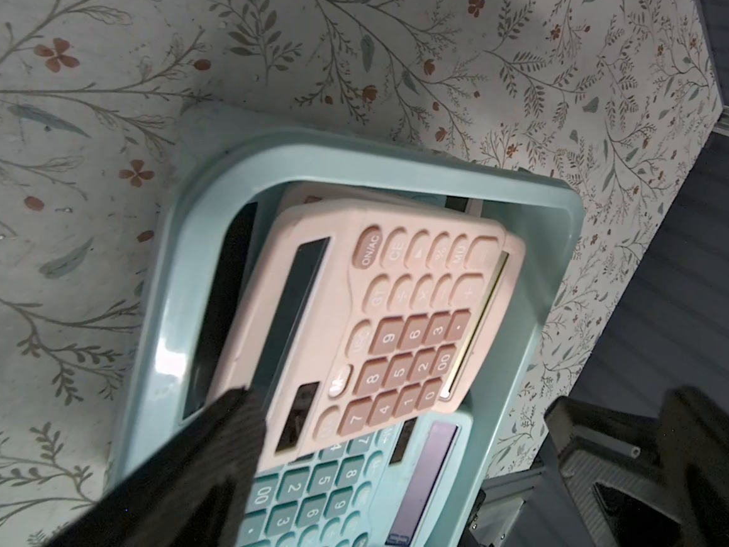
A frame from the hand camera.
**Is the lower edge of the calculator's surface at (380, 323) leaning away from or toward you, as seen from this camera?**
away

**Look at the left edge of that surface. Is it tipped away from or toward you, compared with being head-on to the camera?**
toward

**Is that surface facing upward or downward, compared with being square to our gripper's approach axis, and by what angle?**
1° up

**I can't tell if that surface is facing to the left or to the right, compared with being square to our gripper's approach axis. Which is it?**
right

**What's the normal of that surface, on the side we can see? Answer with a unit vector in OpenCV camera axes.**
[0.49, 0.50, -0.71]

